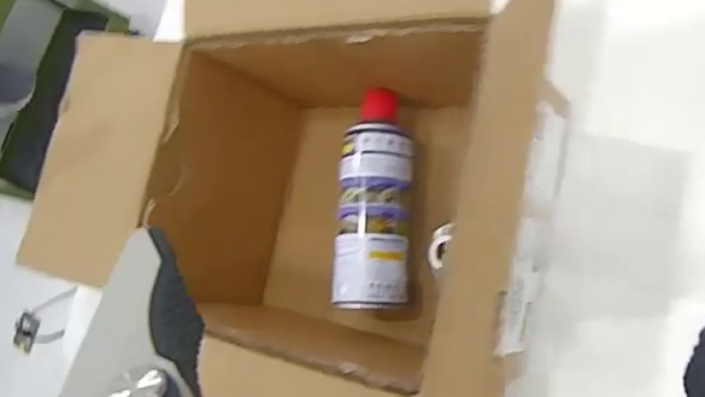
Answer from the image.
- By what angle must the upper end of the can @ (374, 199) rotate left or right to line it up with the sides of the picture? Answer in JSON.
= {"turn": "left", "degrees": 2}
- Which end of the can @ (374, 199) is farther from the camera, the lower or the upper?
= upper
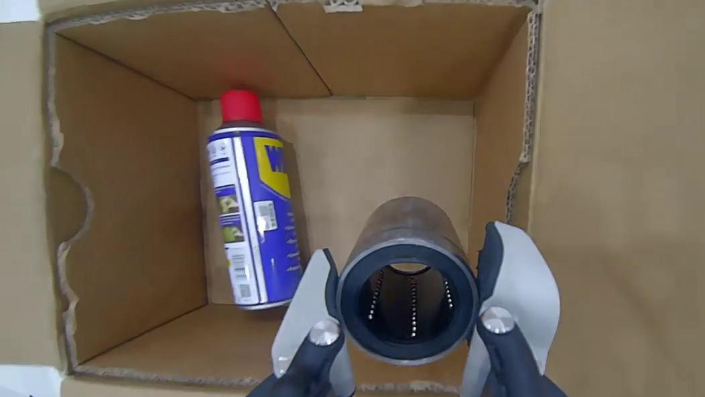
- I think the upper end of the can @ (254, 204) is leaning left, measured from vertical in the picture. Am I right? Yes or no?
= yes
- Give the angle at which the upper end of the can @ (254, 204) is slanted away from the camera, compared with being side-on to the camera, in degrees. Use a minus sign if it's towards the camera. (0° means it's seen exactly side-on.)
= 4
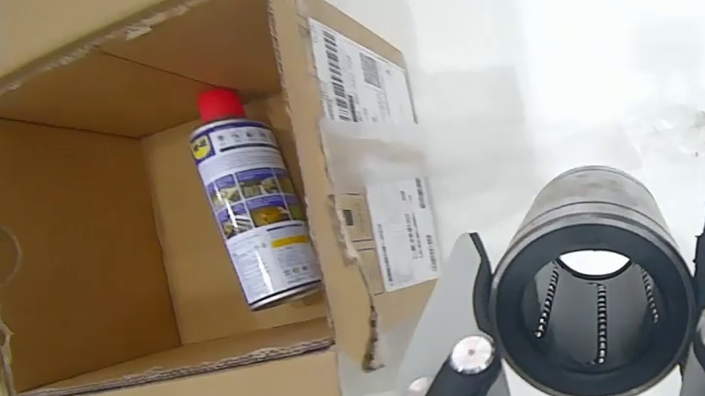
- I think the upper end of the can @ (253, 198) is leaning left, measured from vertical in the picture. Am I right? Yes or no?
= yes
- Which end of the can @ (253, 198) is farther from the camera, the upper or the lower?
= upper
